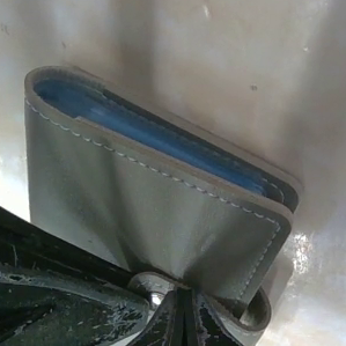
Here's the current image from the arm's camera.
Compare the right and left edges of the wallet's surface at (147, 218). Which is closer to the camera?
the right edge

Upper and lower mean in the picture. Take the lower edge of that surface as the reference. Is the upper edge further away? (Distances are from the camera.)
no

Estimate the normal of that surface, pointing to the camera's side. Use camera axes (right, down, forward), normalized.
[-0.40, 0.57, -0.72]

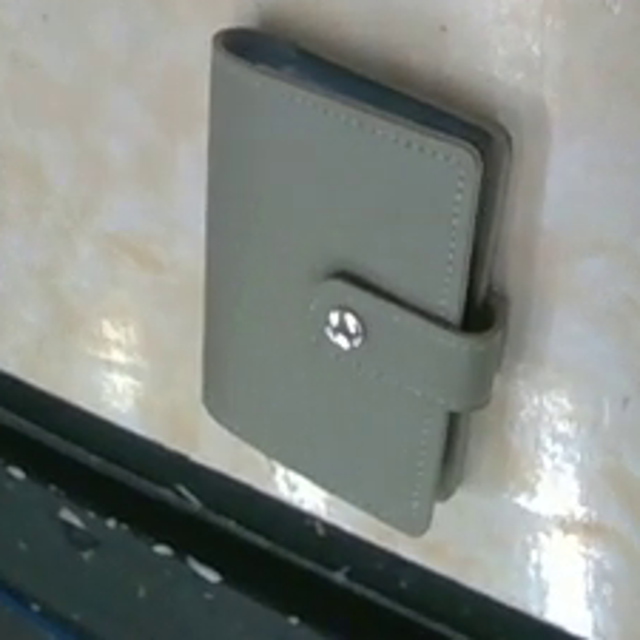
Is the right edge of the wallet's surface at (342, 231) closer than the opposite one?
yes

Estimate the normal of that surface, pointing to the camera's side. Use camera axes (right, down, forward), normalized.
[-0.63, 0.44, -0.64]

